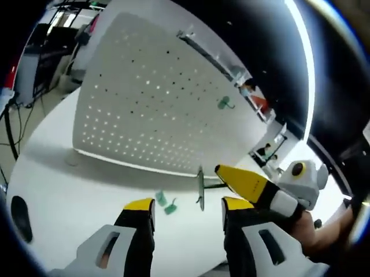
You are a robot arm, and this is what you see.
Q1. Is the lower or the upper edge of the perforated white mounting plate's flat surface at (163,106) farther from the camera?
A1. the lower edge

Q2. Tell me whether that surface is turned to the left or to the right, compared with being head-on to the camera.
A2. to the right

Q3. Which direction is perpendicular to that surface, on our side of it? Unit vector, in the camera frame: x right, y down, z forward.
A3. (0.33, 0.61, -0.72)

